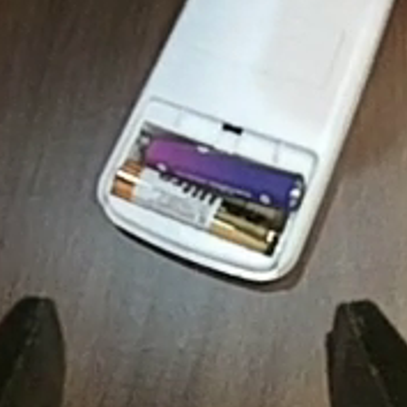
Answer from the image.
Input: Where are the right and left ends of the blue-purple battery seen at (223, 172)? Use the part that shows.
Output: (302, 197) and (145, 146)
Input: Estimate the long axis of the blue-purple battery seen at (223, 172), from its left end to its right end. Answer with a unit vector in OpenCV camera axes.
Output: x=0.93, y=0.32, z=-0.19
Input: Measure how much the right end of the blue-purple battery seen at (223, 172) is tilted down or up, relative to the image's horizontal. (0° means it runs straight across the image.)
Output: Down by 18°.
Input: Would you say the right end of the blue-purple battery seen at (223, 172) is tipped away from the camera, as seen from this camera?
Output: No.
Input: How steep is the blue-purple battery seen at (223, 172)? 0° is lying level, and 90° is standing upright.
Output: 0°.
